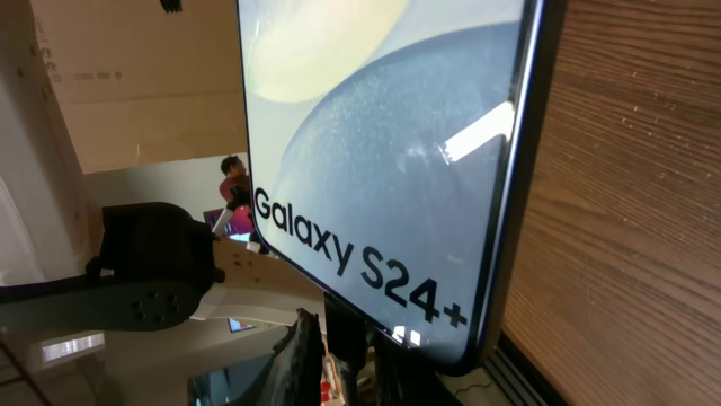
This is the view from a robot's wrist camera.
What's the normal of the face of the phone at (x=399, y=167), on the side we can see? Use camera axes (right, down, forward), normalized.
x=-0.70, y=0.22, z=-0.68
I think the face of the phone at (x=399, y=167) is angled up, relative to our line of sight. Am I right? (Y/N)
N
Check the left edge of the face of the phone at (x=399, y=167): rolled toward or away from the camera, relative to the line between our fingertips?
away from the camera
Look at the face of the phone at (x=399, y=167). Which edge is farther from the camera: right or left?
the left edge
